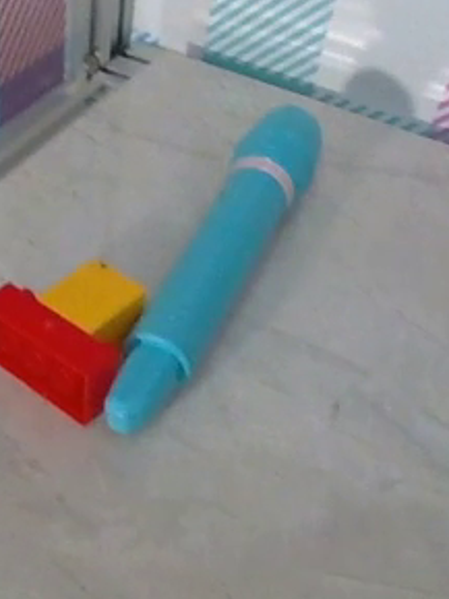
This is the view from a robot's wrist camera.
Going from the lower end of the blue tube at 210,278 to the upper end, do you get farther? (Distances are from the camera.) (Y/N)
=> Y
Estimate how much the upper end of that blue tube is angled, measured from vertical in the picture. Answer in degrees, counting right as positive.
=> 30
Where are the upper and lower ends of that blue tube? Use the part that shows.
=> 305,111 and 121,434
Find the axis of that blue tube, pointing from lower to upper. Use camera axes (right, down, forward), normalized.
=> (0.34, -0.65, 0.68)
